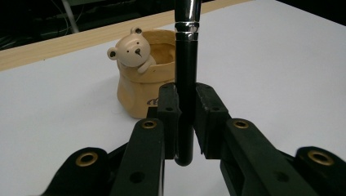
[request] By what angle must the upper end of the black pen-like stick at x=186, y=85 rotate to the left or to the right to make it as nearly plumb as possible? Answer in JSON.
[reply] {"turn": "right", "degrees": 8}
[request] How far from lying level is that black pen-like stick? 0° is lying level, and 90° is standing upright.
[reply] 54°
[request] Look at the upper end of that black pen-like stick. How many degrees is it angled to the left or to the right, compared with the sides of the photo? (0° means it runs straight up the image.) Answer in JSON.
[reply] {"direction": "right", "degrees": 1}
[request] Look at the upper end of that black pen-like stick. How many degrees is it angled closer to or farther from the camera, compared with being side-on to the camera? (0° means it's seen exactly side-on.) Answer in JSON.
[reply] {"direction": "closer", "degrees": 10}
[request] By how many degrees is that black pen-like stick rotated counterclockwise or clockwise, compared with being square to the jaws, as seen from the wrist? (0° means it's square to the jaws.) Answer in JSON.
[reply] {"direction": "none", "degrees": 0}
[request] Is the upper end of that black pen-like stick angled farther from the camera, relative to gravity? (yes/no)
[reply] Yes
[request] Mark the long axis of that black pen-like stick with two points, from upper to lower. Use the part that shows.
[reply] x=187, y=0 and x=185, y=165
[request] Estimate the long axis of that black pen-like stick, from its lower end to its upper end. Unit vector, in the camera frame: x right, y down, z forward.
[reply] [0.00, -0.98, -0.22]
